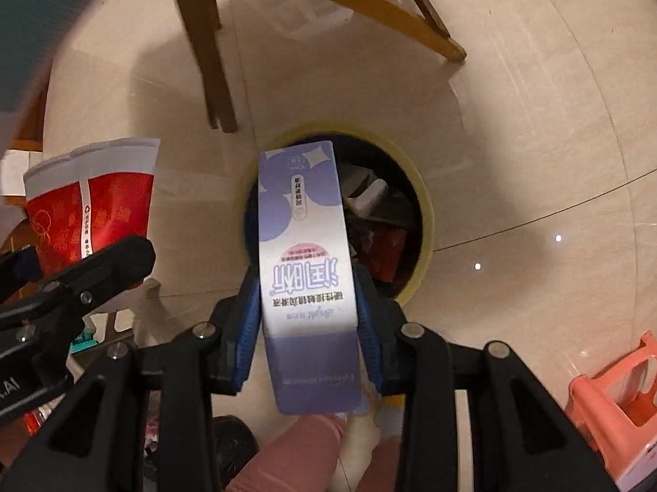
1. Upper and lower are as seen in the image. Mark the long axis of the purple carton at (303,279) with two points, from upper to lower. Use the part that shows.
(292,143) and (316,414)
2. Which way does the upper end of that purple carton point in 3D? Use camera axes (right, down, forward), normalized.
[-0.11, -0.97, 0.23]
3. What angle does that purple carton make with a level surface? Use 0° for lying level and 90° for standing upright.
19 degrees.
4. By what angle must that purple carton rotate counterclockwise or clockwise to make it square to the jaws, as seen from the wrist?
Turn it CW by 6 degrees.
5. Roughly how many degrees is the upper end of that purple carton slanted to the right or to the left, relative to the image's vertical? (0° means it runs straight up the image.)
Left by 5 degrees.
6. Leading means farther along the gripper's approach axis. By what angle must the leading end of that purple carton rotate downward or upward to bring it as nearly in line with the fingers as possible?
Turn it down by 52 degrees.
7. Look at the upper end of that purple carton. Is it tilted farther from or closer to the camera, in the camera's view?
Farther.
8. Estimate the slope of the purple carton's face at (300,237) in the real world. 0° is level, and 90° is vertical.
28 degrees.
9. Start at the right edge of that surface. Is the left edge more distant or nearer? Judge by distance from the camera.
More distant.
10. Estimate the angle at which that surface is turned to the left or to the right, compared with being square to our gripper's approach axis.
Left by 11 degrees.
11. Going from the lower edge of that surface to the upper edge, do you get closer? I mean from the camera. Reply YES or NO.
NO
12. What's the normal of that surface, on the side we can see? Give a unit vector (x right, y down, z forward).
[-0.08, -0.28, -0.96]
